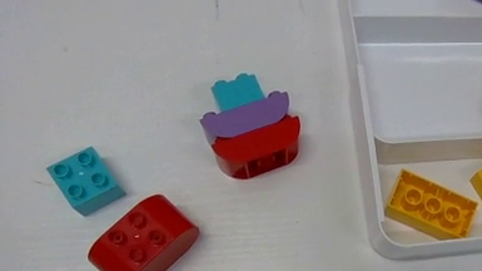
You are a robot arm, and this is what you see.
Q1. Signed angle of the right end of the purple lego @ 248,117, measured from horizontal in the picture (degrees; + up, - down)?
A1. 19

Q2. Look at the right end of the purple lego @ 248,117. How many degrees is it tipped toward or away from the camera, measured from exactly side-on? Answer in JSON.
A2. {"direction": "away", "degrees": 6}

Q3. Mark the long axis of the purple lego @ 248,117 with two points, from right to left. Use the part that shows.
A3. 290,102 and 204,132

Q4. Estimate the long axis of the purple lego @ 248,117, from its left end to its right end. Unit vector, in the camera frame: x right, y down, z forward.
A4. x=0.93, y=-0.36, z=0.08

